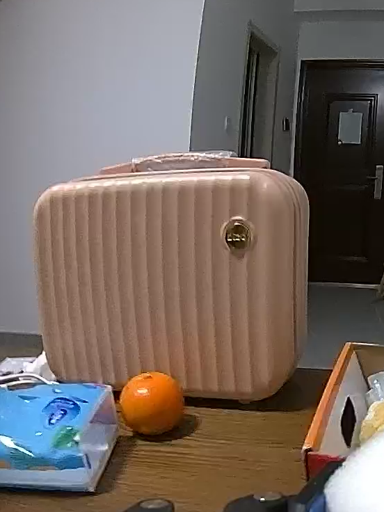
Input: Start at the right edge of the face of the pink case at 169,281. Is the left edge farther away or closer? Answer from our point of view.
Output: Farther away.
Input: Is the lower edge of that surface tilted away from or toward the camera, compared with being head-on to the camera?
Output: Away.
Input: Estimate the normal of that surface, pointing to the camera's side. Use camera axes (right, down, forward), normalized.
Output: x=-0.37, y=0.14, z=-0.92
